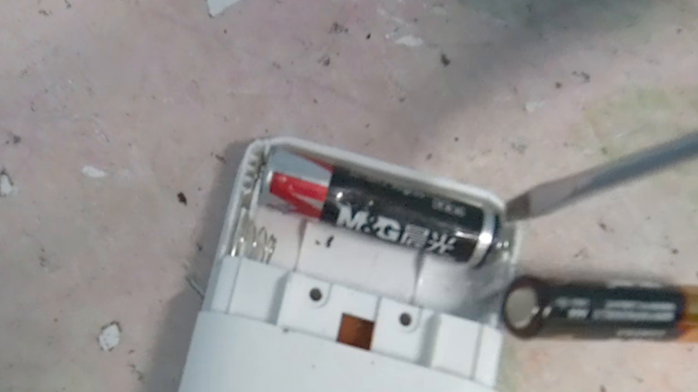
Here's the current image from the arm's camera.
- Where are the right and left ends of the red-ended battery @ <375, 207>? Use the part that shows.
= <493, 245> and <263, 171>
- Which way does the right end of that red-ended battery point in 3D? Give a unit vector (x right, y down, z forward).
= [0.95, 0.29, 0.09]
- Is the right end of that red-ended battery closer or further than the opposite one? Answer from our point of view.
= further
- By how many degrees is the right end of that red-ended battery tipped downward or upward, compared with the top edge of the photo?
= downward by 18°
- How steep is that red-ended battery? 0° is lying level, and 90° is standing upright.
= 2°
